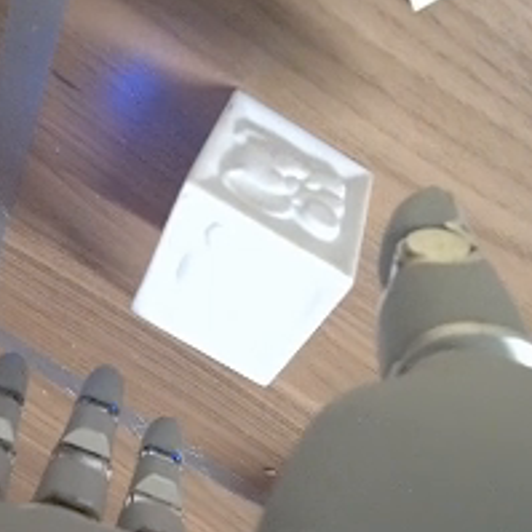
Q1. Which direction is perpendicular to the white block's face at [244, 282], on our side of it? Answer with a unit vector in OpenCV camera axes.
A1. (-0.20, 0.60, -0.78)

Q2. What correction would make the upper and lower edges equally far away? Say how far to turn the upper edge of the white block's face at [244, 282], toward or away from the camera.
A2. turn it away from the camera by 39 degrees

